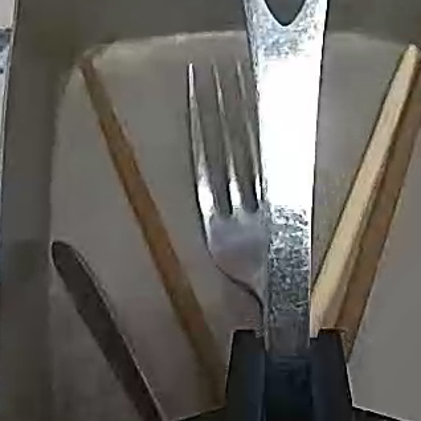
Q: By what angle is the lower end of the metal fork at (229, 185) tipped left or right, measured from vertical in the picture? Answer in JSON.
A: {"direction": "right", "degrees": 7}
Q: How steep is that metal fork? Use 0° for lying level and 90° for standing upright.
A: 0 deg.
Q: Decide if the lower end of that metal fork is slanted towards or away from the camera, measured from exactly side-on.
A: Towards.
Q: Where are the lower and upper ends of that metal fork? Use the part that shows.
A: (244, 311) and (215, 58)
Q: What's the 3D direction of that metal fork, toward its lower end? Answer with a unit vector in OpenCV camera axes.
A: x=0.09, y=0.88, z=-0.46
